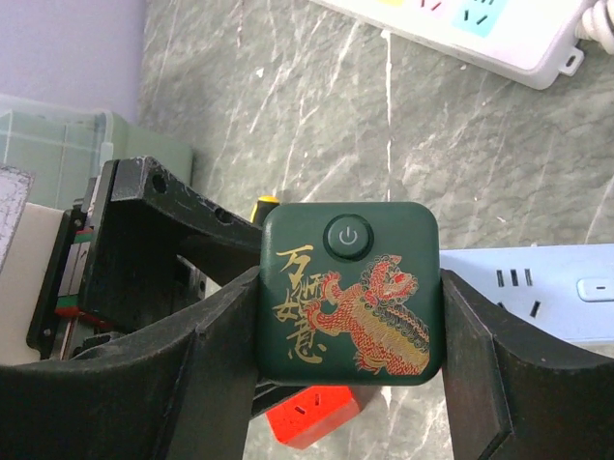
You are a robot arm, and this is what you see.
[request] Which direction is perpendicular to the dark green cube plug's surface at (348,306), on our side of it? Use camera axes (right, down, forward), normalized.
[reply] [-0.16, -0.29, -0.94]
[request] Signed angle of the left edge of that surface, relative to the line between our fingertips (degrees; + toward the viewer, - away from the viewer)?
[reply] -1
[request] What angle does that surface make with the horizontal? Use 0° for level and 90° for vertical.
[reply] 38 degrees
